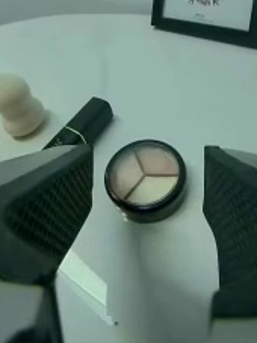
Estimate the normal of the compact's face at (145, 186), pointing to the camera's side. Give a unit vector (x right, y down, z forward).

(-0.25, -0.40, -0.88)

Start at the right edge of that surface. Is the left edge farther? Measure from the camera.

Yes

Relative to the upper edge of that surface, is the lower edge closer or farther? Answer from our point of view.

Closer

